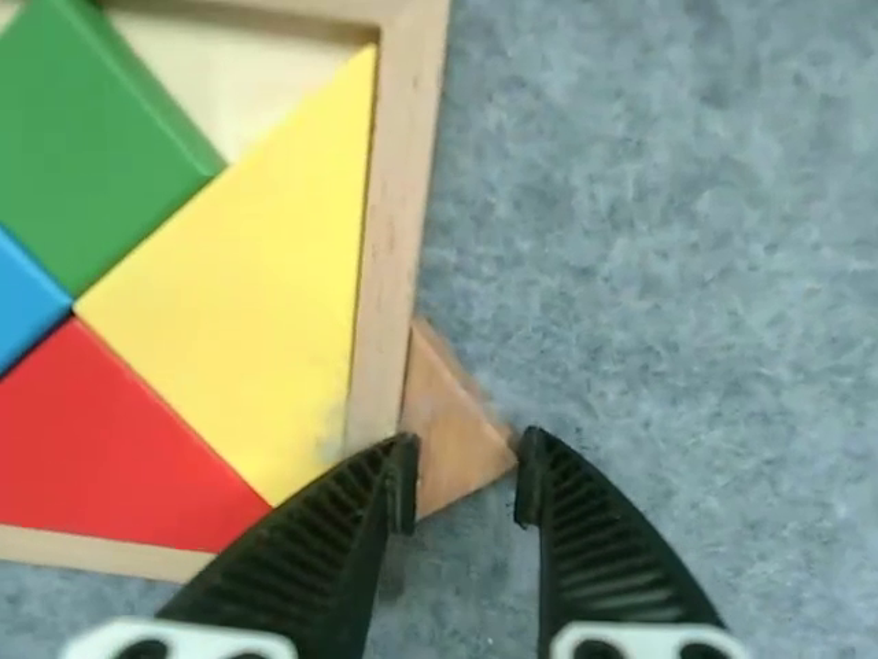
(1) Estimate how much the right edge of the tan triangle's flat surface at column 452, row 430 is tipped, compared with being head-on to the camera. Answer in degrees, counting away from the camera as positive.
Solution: -4
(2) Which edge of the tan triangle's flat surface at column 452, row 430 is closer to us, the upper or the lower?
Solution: Upper
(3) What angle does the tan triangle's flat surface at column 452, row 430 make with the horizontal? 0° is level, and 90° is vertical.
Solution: 2°
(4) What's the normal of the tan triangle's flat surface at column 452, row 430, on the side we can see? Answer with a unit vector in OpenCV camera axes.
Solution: (-0.08, 0.37, -0.93)
